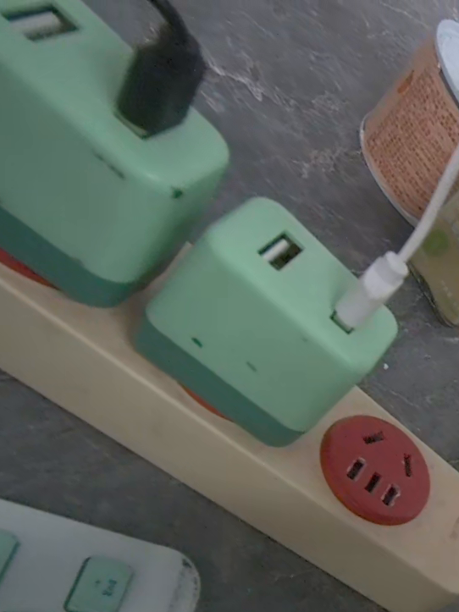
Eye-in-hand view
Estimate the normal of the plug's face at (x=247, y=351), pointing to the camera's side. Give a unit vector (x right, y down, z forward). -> x=-0.54, y=0.47, z=-0.70
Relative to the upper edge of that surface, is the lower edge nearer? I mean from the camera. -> No
